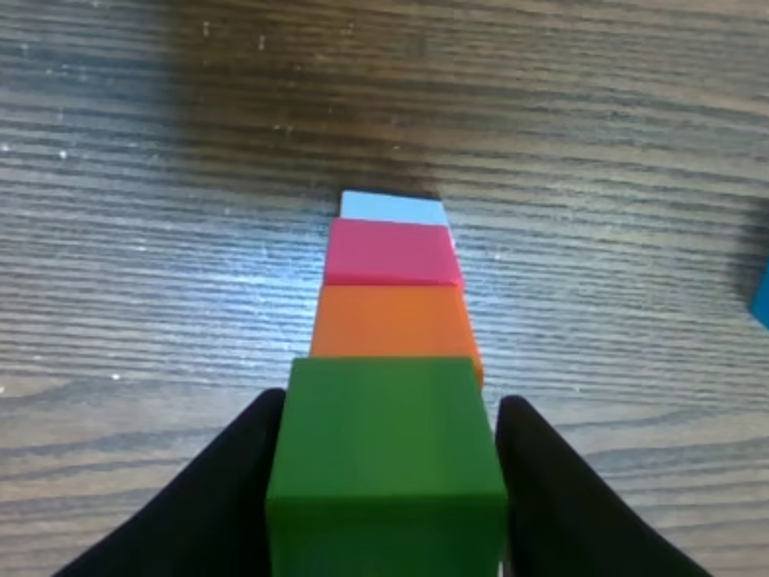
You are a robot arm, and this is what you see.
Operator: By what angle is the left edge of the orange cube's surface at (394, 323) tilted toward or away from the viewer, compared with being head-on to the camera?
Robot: 2 deg toward the viewer.
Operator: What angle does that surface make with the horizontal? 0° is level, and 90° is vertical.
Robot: 87 deg.
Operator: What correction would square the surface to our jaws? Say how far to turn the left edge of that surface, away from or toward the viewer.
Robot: 0 deg.
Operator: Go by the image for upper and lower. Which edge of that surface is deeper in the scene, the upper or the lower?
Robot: The upper edge.
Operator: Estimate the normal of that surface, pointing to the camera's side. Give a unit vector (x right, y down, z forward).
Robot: [0.02, -0.87, -0.49]
